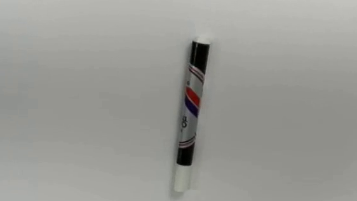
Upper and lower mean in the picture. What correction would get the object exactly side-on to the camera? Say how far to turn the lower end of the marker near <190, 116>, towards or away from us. turn it 14 degrees towards us
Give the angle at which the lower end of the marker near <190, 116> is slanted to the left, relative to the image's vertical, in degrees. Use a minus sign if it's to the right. 8
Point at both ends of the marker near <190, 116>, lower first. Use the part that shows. <179, 192> and <201, 37>
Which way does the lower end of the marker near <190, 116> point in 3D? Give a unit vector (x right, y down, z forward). (-0.14, 0.97, 0.21)
